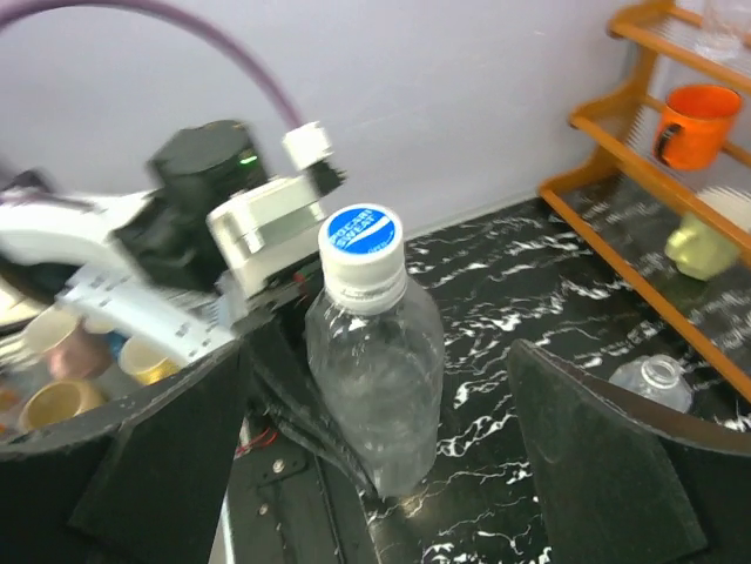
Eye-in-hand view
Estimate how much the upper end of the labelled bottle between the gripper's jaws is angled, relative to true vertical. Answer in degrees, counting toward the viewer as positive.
-8
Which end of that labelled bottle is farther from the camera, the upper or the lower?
Lower.
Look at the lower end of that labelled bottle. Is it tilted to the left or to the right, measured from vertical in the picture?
Right.
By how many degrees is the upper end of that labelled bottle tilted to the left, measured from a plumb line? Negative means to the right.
-3
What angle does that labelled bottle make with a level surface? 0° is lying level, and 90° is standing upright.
81 deg.
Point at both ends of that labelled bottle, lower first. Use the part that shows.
402,494 and 351,206
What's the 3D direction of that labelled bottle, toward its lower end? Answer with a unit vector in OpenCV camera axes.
[0.12, 0.75, 0.65]
